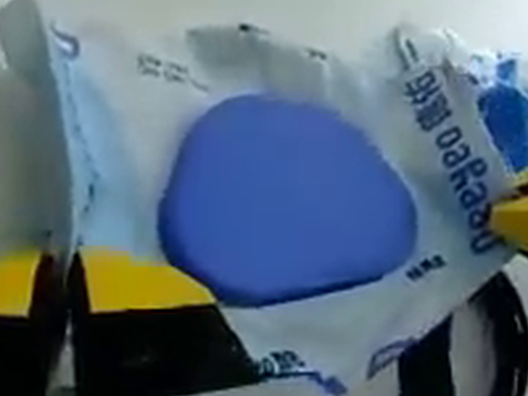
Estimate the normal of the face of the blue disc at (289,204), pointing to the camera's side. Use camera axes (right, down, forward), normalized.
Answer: [0.62, -0.26, -0.74]
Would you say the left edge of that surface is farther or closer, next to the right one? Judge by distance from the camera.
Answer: closer
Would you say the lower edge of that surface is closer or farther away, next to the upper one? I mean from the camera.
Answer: closer
